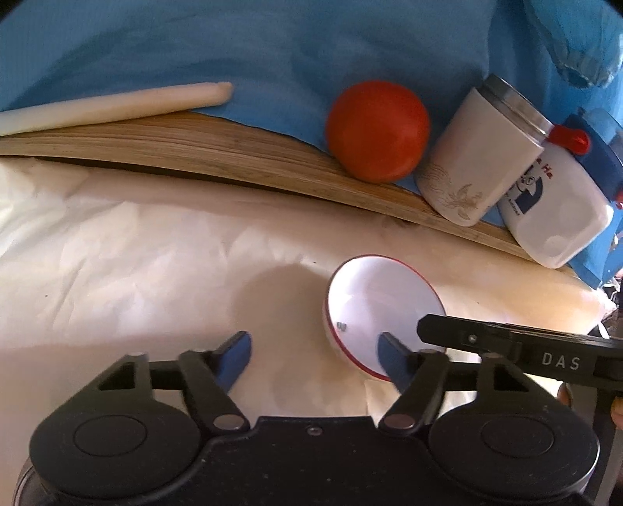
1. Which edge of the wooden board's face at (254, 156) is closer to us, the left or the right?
the left edge
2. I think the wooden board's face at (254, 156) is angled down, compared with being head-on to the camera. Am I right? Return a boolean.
false
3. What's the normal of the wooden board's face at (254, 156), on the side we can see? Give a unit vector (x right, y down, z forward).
[0.28, -0.54, -0.79]
